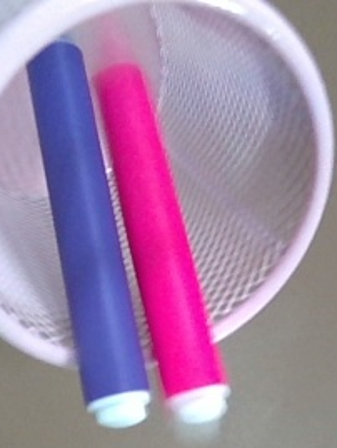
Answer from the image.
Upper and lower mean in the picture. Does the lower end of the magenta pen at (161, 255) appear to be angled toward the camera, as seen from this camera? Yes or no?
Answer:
yes
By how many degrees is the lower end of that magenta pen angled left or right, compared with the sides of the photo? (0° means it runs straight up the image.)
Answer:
13° right
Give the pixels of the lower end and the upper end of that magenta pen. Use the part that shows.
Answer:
(201, 423) and (116, 64)
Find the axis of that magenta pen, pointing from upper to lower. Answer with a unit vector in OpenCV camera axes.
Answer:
x=0.20, y=0.83, z=-0.52
